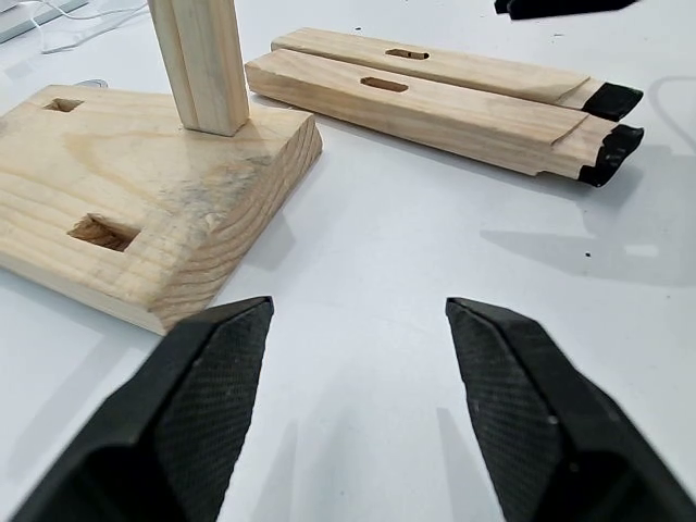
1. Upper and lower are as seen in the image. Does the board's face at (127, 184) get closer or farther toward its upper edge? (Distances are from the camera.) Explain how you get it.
Normal (right, down, forward): x=-0.13, y=-0.61, z=-0.78
Result: farther
